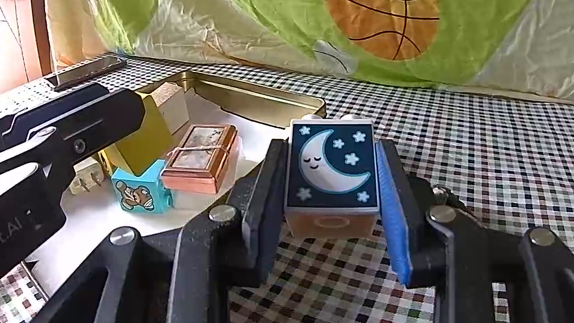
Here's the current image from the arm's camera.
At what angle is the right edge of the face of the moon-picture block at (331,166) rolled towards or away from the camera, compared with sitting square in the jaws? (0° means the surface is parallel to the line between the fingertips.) towards the camera by 1°
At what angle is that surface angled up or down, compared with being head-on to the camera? up by 28°
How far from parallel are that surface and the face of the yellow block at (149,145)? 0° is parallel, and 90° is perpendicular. 76°
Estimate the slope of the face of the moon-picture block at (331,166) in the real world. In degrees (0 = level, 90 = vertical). 25°
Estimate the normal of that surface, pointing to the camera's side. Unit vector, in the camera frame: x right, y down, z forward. [-0.12, -0.48, -0.87]
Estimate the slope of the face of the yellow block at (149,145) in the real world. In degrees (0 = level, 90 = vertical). 83°
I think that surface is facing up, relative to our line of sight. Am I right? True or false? false
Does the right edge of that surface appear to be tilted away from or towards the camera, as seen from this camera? away from the camera
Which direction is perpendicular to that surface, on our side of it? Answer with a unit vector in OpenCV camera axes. [0.83, 0.21, -0.51]
